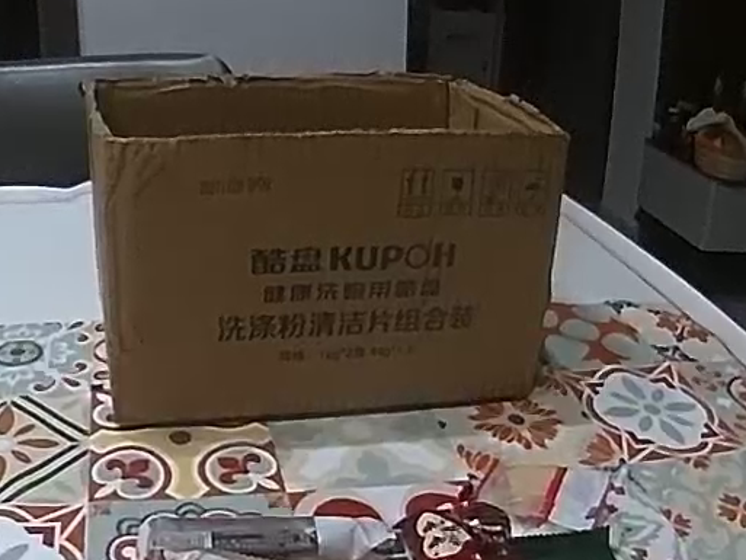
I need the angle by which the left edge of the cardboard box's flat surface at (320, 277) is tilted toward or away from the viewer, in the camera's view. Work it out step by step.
Normal (right, down, forward): x=0.30, y=0.42, z=-0.86
Result: toward by 16°

